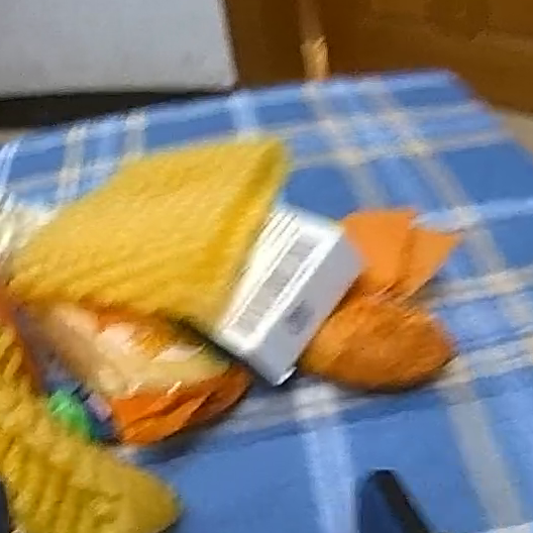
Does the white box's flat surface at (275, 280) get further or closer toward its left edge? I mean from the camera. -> Further
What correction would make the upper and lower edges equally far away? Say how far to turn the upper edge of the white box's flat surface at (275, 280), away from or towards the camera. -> Turn it 34 degrees towards the camera
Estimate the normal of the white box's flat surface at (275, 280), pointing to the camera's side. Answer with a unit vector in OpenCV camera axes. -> x=-0.40, y=-0.53, z=-0.75
